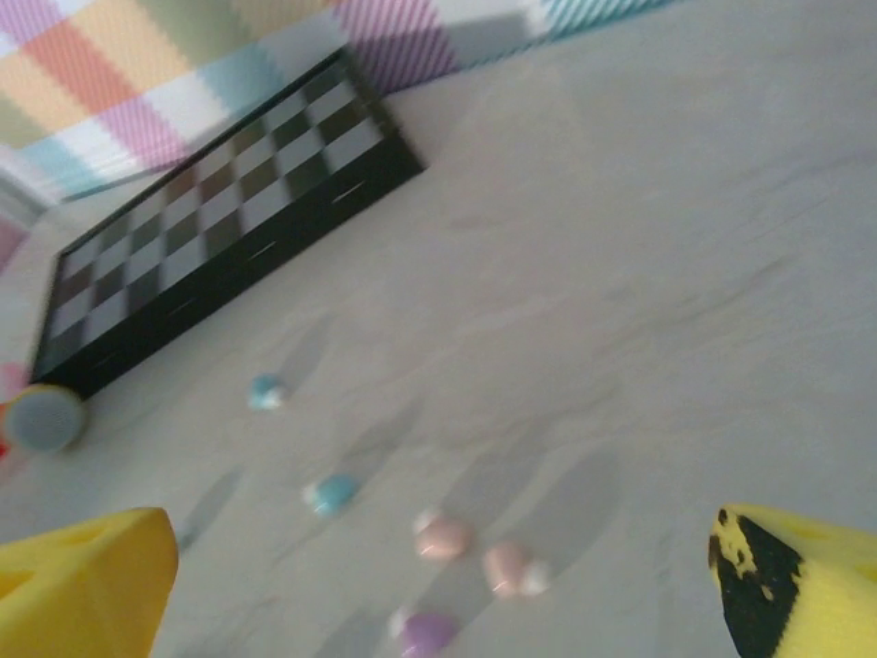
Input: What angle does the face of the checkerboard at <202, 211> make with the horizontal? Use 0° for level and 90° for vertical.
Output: 0 degrees
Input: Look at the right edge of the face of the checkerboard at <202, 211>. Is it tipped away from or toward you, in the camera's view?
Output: toward
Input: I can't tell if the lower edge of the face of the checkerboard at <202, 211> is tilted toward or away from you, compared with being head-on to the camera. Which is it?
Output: toward
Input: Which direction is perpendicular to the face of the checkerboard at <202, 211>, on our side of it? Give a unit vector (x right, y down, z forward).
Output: x=-0.42, y=-0.52, z=-0.74
